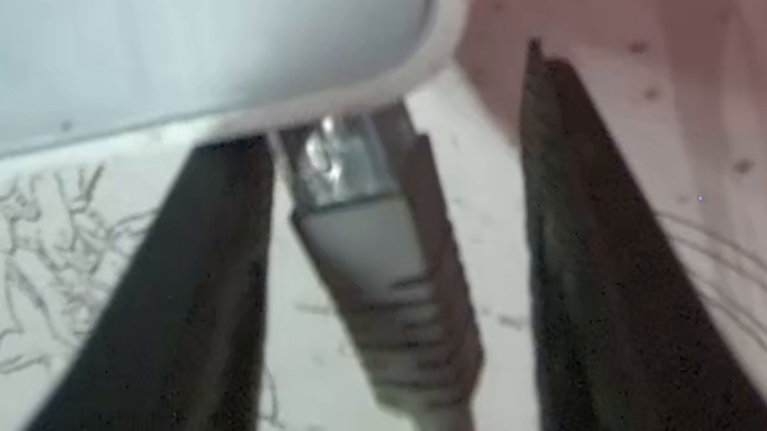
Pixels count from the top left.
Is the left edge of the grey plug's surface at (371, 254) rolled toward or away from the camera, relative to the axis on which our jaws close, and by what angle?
11° away
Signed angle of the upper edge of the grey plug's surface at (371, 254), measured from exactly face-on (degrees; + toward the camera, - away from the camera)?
43
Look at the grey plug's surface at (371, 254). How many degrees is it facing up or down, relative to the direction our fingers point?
18° up
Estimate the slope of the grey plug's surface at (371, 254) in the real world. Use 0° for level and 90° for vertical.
5°
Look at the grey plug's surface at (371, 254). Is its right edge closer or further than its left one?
closer
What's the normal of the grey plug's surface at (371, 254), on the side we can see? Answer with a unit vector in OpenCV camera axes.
x=-0.18, y=0.64, z=-0.74
